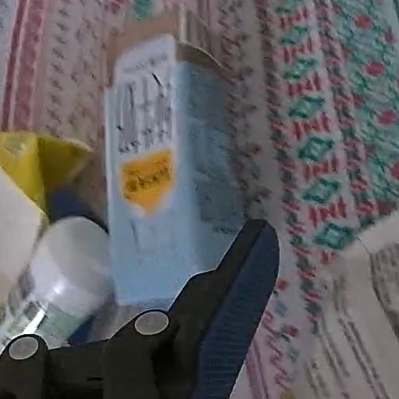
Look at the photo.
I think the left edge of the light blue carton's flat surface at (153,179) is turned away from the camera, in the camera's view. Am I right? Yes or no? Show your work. Normal (right, down, forward): (-0.57, -0.15, -0.81)
Result: Yes.
